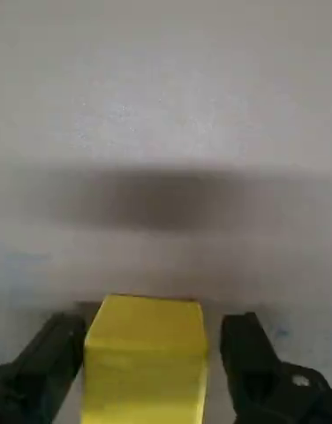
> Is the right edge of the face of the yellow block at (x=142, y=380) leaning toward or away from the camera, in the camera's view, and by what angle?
toward by 5°
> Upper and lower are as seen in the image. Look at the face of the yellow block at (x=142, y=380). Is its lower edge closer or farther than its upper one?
farther
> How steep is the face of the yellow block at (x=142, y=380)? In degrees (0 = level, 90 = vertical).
1°
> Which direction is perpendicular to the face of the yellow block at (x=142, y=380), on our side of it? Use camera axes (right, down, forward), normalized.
[-0.02, 0.13, -0.99]
